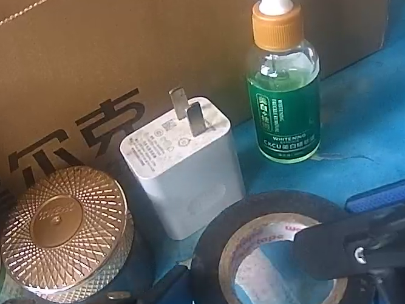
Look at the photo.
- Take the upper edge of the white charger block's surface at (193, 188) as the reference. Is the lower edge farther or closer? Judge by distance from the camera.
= Farther
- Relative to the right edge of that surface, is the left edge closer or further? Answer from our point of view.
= Closer
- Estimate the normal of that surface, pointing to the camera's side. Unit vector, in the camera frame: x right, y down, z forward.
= (0.49, 0.57, -0.66)
